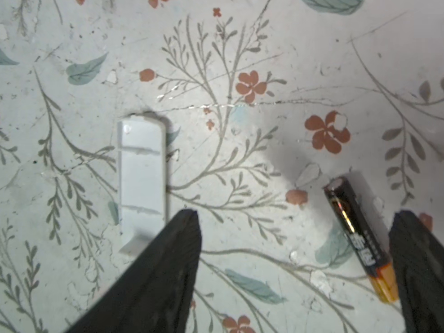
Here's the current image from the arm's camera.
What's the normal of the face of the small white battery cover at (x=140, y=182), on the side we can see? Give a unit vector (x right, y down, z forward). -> (-0.43, 0.40, -0.81)
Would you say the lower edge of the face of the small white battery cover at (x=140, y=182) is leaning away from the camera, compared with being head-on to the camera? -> yes
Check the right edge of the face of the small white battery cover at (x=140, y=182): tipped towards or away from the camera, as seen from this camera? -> towards the camera
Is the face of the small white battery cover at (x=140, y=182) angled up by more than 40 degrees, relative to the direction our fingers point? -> no
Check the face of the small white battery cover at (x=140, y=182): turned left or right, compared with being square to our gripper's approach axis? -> left
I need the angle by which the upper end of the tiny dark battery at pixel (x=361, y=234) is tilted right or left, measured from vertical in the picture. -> 29 degrees left
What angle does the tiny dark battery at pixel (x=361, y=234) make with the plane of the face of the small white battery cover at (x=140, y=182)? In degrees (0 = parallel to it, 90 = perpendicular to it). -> 0 degrees
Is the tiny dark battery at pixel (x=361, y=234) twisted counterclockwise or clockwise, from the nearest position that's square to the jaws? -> counterclockwise
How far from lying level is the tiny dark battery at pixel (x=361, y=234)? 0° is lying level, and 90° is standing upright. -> 2 degrees
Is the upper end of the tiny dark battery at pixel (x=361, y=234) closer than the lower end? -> yes
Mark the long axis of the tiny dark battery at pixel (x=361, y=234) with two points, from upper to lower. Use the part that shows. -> (x=331, y=180) and (x=396, y=300)
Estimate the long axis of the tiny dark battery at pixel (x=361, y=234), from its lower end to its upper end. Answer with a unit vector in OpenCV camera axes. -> (-0.52, -0.84, -0.14)
